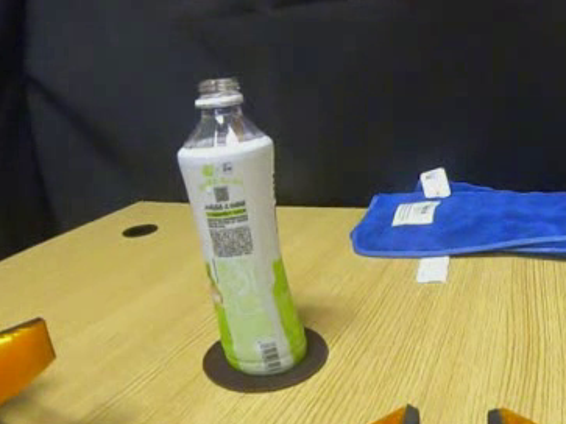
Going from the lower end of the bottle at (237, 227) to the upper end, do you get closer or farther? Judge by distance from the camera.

Closer.

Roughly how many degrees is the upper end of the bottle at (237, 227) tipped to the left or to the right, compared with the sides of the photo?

Left by 11 degrees.

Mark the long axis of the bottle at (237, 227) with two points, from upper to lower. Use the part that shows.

(217, 78) and (274, 373)

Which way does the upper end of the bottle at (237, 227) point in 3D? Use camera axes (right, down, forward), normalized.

(-0.14, -0.96, -0.23)

